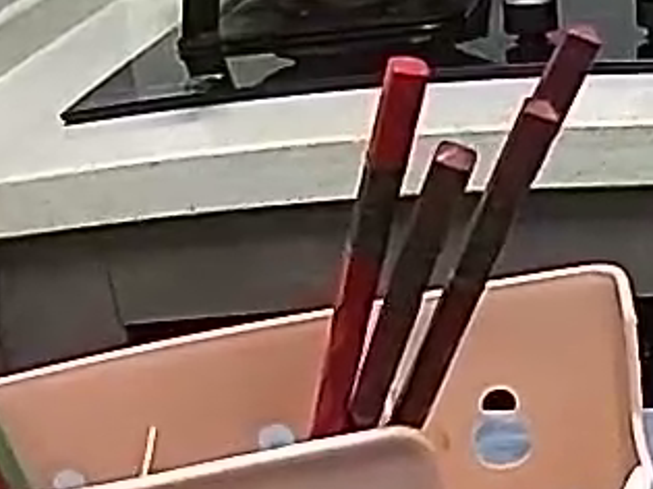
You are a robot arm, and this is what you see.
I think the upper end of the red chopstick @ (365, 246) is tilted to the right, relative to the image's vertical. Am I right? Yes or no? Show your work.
Ends: upper (411, 56); lower (325, 437)
Result: yes
